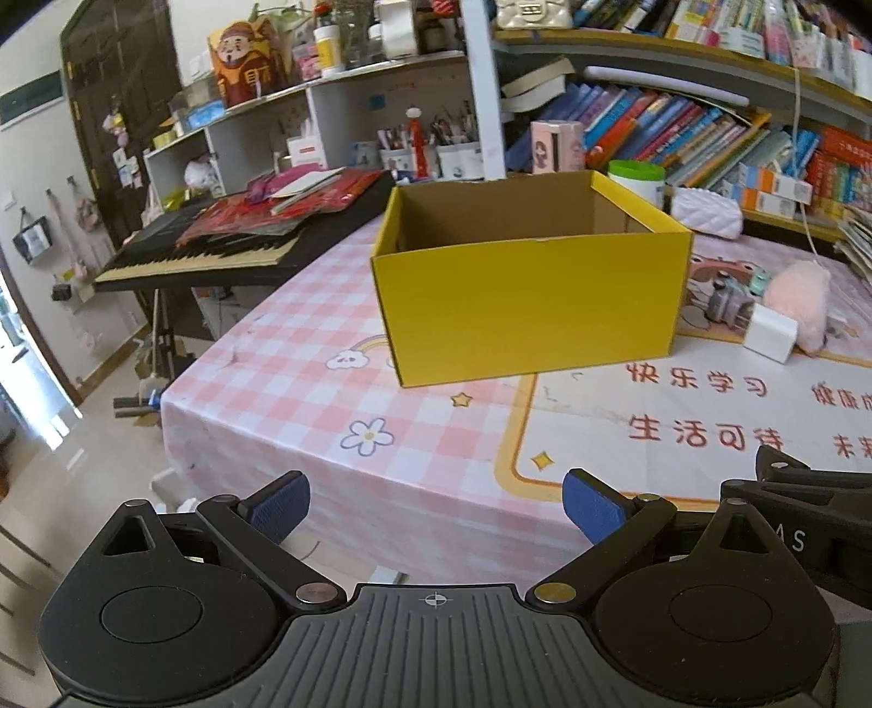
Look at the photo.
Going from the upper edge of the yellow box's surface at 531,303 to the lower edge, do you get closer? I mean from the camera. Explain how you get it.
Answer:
Normal (right, down, forward): [0.02, 0.61, -0.80]
Result: No
